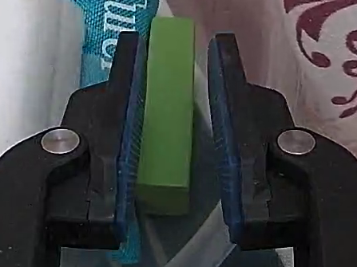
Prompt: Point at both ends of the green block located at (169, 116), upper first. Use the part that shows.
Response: (174, 17) and (163, 215)

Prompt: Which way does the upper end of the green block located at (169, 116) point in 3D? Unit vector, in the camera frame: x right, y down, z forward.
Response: x=0.04, y=-0.97, z=0.24

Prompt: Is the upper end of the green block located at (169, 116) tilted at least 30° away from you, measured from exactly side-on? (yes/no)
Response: No

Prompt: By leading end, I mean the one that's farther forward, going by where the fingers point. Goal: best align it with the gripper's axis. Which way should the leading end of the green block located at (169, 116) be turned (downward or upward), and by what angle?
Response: Turn it down by 36°

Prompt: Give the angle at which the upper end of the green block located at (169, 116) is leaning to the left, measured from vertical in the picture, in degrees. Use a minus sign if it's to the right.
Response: -3

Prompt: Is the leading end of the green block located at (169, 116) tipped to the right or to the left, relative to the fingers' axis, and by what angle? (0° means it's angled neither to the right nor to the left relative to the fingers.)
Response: Right by 3°

